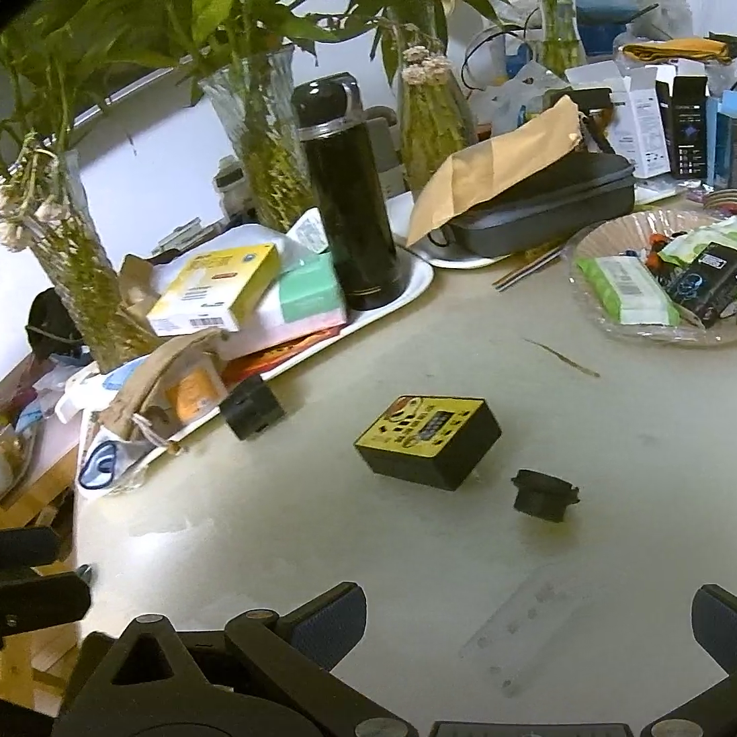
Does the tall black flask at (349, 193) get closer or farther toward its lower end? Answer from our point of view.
farther
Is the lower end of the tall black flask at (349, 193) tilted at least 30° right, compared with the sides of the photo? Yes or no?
no
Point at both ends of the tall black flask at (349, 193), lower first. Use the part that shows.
(381, 310) and (321, 78)
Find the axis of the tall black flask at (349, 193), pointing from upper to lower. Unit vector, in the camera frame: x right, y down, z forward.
(0.29, 0.77, 0.57)
